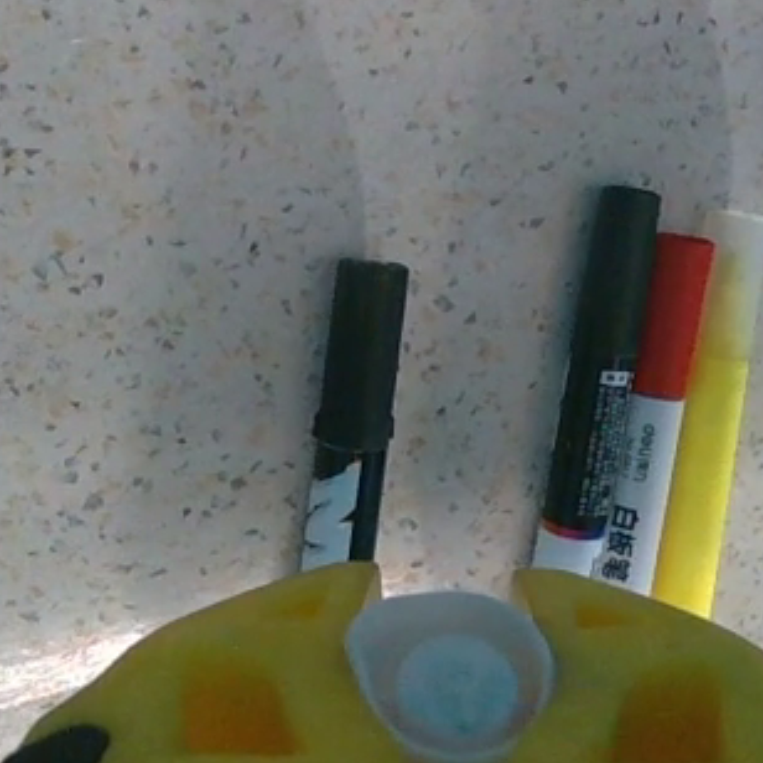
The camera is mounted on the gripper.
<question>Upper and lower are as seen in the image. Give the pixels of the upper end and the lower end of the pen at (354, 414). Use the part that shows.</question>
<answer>(371, 260) and (337, 574)</answer>
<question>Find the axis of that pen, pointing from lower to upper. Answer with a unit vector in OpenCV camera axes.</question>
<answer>(0.11, -0.98, -0.20)</answer>
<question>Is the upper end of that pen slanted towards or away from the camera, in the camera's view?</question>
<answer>towards the camera</answer>
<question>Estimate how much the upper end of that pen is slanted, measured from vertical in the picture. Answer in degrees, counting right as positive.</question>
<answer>6</answer>
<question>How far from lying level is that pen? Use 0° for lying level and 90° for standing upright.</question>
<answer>4 deg</answer>
